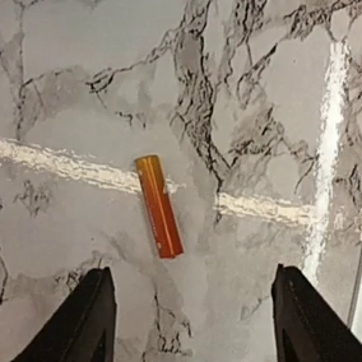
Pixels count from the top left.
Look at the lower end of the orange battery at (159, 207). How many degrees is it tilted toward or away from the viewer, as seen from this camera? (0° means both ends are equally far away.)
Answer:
1 degree toward.
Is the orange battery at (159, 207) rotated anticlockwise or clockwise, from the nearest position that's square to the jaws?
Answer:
Anticlockwise.
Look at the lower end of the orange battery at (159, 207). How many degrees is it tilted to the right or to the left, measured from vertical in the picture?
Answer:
16 degrees right.
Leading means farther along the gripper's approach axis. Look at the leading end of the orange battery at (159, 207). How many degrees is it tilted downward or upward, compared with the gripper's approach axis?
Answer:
48 degrees up.
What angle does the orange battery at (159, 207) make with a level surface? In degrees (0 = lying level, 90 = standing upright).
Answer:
0 degrees.
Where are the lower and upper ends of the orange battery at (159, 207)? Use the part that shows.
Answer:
(173, 257) and (145, 156)
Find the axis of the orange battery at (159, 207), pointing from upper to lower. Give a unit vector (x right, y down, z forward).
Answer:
[0.27, 0.96, -0.06]
